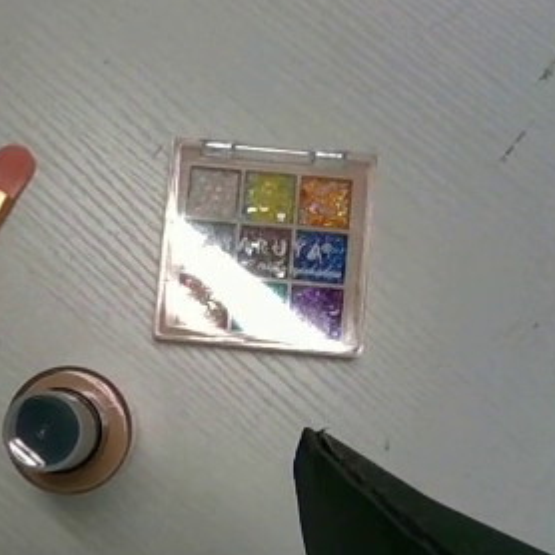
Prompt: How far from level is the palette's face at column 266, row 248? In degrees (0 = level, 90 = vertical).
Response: 0 degrees.

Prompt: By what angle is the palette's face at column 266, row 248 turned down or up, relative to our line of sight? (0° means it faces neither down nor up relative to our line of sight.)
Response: 13 degrees up.

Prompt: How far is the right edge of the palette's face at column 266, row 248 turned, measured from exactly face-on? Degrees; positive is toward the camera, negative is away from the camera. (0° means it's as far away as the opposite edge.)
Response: -7

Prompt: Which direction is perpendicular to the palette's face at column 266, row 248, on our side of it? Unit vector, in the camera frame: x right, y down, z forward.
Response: [0.14, -0.18, -0.97]

